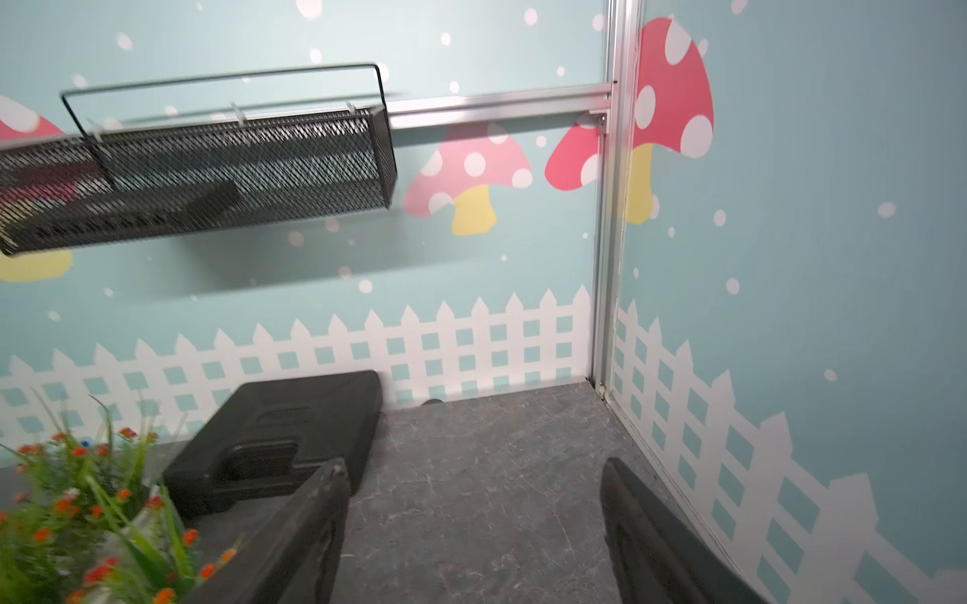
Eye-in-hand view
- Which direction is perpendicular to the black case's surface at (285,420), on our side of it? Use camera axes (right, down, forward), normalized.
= x=-0.06, y=-0.92, z=-0.40
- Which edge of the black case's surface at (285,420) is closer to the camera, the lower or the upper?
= the lower edge
